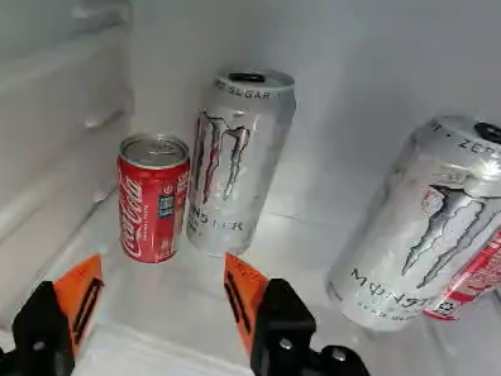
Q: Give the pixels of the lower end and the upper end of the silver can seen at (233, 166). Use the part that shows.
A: (212, 253) and (257, 68)
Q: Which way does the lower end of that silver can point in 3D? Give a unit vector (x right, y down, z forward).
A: (-0.23, 0.83, 0.50)
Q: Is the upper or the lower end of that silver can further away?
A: The lower end.
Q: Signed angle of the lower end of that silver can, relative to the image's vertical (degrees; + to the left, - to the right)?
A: 14
